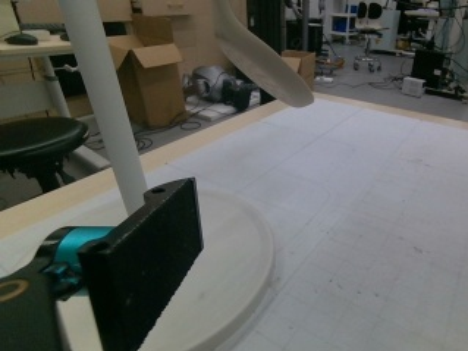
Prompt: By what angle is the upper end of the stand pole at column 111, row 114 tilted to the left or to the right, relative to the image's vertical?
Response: 17° to the left.

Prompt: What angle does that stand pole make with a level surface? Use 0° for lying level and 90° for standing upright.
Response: 88°.

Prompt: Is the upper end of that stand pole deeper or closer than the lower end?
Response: Closer.

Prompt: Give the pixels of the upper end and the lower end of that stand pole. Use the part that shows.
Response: column 77, row 0 and column 140, row 211

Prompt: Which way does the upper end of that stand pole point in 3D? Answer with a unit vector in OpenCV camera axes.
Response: (-0.08, -0.85, -0.51)

